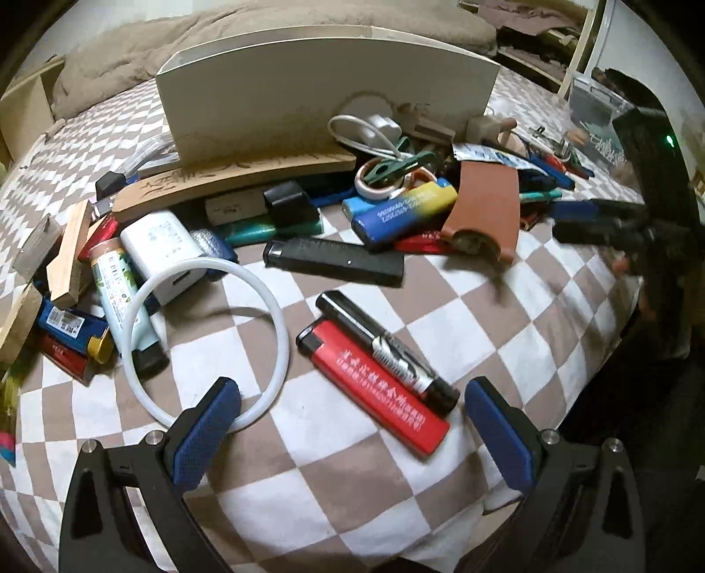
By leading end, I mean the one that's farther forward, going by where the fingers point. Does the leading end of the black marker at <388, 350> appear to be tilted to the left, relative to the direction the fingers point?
Yep.
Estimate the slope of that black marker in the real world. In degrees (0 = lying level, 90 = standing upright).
5 degrees.
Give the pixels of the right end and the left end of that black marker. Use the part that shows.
<453, 408> and <322, 292>
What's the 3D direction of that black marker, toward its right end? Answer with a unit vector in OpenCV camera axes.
(0.72, 0.60, -0.36)
